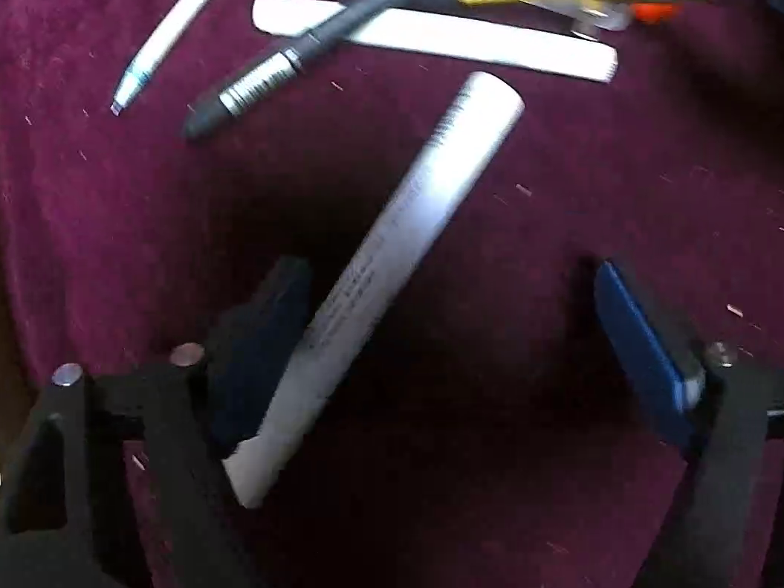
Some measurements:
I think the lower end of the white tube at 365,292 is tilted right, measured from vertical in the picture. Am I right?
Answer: No
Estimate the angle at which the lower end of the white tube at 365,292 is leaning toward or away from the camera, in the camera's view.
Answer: Away from the camera by 2 deg
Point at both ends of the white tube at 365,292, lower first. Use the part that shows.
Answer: 233,498 and 500,80
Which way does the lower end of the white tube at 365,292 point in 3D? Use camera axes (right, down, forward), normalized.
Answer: x=-0.53, y=0.85, z=-0.01
